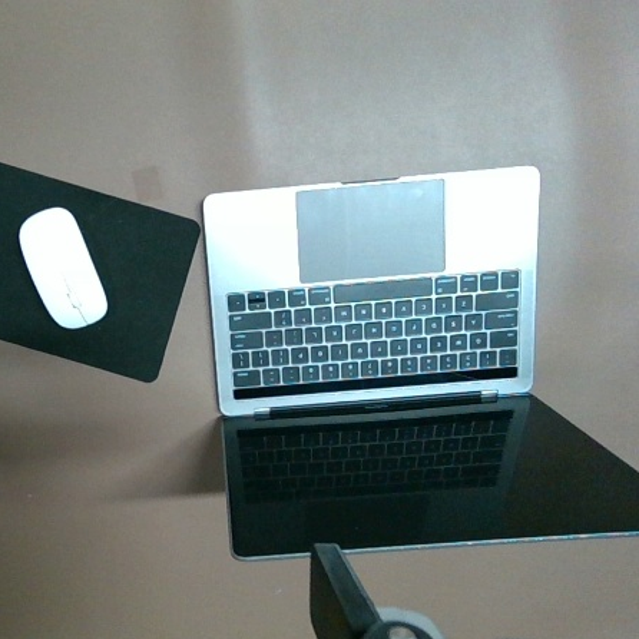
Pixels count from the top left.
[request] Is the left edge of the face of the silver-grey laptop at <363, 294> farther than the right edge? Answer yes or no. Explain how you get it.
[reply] Normal (right, down, forward): x=0.20, y=0.14, z=-0.97
Result: no
